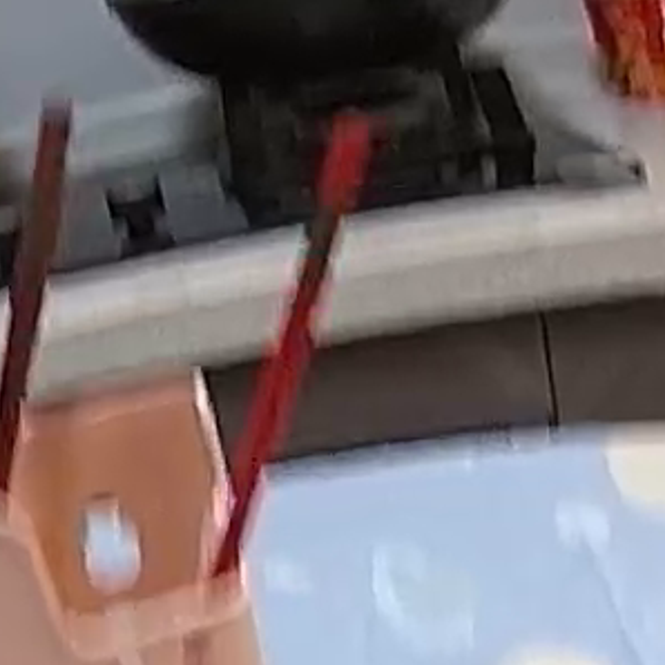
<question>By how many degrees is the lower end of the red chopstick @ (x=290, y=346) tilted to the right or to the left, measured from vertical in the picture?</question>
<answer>17° left</answer>
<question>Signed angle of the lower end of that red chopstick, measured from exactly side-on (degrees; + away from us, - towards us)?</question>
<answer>6</answer>
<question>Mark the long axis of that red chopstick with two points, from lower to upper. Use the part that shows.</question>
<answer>(x=216, y=577) and (x=361, y=115)</answer>
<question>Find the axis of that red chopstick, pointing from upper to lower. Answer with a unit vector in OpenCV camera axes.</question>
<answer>[-0.31, 0.95, 0.09]</answer>
